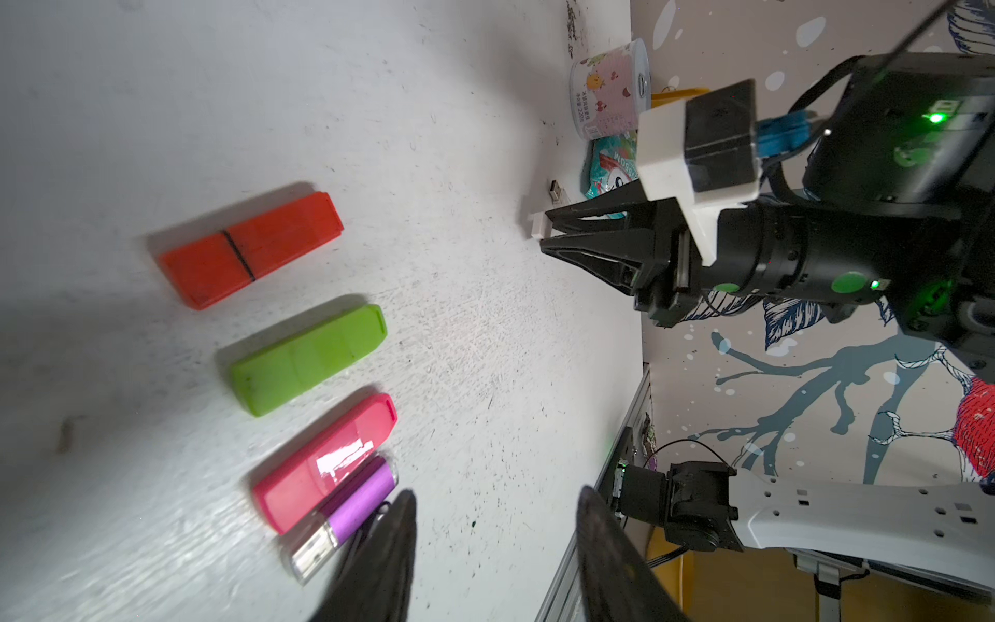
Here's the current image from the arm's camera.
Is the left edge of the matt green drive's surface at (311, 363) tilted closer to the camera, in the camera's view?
yep
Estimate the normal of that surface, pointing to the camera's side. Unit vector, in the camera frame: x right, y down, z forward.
(0.83, 0.02, -0.56)
